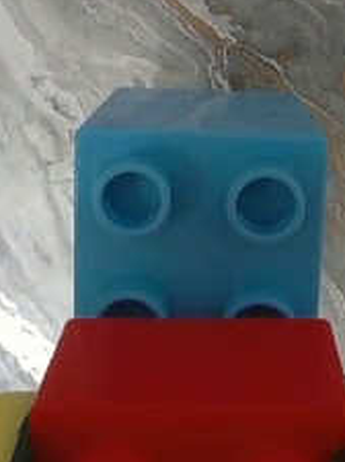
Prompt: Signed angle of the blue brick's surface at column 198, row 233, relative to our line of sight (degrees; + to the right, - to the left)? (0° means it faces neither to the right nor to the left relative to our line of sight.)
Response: -2

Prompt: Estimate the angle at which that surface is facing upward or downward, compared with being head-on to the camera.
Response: 15° downward

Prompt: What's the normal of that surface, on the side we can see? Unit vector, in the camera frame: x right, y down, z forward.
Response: x=-0.07, y=0.26, z=-0.96

